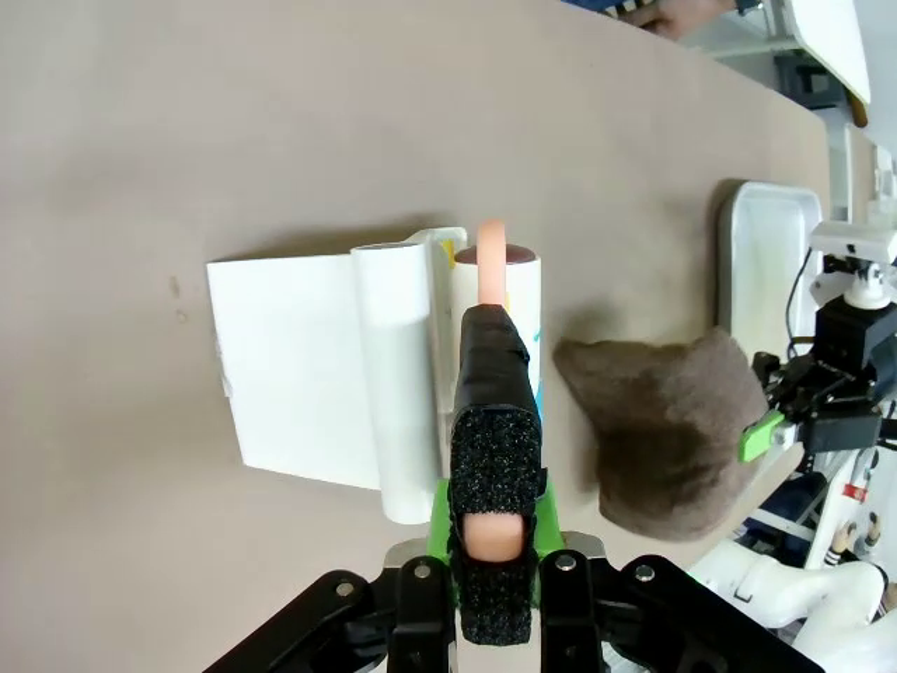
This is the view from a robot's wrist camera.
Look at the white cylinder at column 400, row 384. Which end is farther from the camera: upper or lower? Lower
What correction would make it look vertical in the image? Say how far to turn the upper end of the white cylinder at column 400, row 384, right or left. Turn it 6° right
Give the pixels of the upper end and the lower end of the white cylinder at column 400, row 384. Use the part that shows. column 387, row 244 and column 417, row 523
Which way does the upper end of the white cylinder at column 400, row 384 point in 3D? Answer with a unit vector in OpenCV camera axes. (-0.07, -0.97, -0.25)
